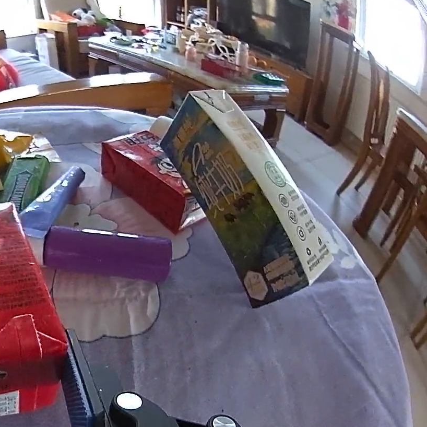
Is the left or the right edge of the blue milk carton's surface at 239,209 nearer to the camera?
right
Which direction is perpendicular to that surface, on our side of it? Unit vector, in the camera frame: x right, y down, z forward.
x=-0.63, y=0.29, z=-0.72
